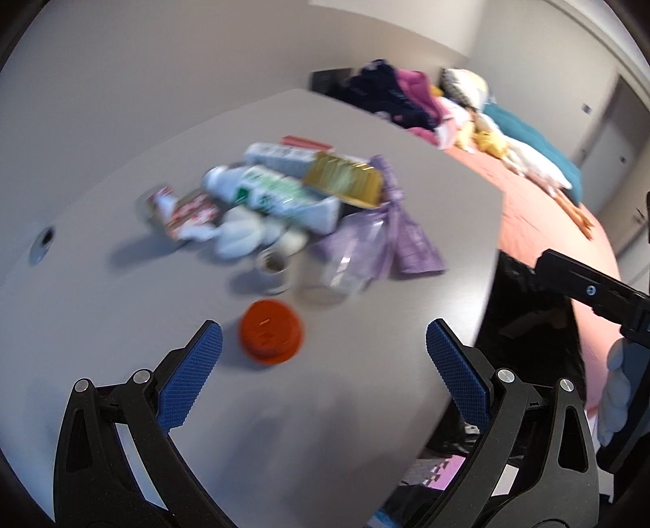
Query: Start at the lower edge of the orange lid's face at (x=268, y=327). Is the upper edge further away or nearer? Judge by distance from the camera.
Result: further away
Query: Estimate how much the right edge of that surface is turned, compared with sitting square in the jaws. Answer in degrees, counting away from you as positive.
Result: 8
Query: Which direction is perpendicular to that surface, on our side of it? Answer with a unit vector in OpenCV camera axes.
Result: (0.15, -0.51, -0.85)
